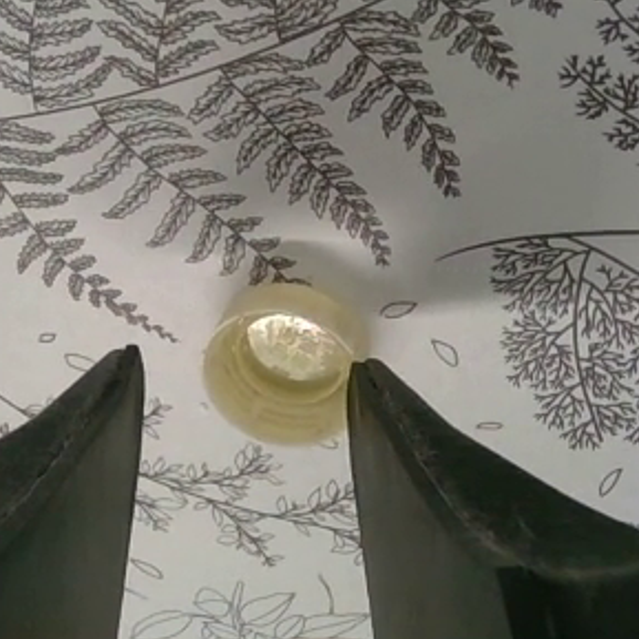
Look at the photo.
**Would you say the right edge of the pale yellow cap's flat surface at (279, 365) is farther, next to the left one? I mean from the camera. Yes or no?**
no

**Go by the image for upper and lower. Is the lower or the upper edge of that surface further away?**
lower

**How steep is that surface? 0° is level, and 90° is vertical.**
8 degrees

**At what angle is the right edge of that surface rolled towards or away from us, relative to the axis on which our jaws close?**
17 degrees towards

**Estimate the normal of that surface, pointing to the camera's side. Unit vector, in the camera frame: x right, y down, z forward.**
(-0.24, 0.42, -0.88)

